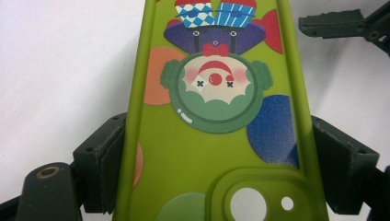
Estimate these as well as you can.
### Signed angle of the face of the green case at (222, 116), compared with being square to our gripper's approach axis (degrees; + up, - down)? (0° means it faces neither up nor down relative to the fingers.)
38

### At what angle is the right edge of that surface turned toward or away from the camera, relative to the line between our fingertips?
1 deg toward the camera

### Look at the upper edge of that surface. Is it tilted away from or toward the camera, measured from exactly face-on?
away from the camera

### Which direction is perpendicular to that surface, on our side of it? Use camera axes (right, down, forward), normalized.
x=-0.02, y=-0.35, z=-0.94

